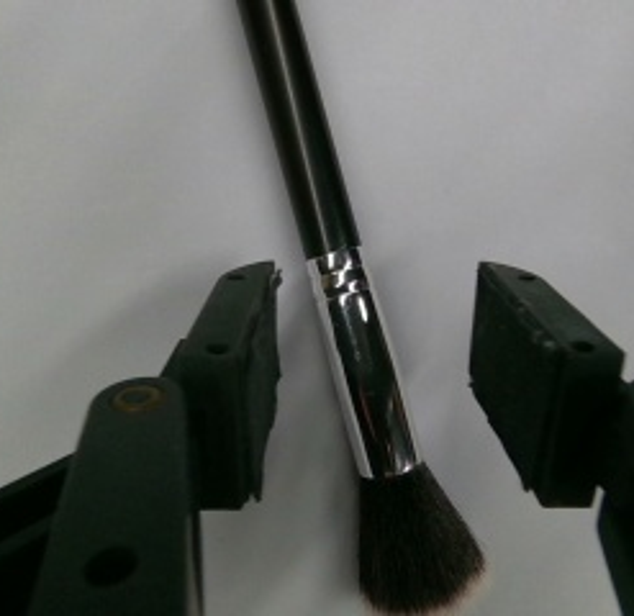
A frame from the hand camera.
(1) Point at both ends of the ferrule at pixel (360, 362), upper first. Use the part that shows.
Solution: (331, 252) and (391, 476)
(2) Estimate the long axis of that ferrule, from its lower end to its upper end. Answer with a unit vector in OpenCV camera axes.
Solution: [-0.26, -0.97, 0.02]
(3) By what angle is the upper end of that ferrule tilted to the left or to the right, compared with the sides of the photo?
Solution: To the left by 15 degrees.
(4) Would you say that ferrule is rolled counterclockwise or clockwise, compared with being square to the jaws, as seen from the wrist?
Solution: Counterclockwise.
